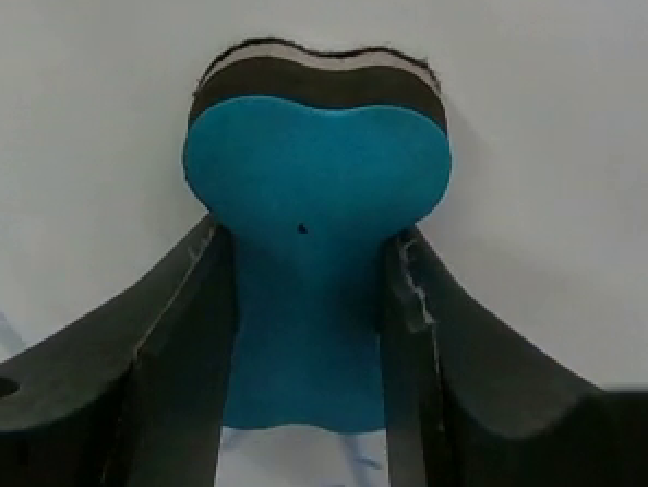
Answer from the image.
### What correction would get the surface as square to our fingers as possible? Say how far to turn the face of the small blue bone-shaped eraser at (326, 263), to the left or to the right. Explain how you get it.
Normal (right, down, forward): x=0.02, y=0.61, z=-0.80
Fingers: x=0.02, y=-0.84, z=0.54
Result: Turn it to the left by 3 degrees.

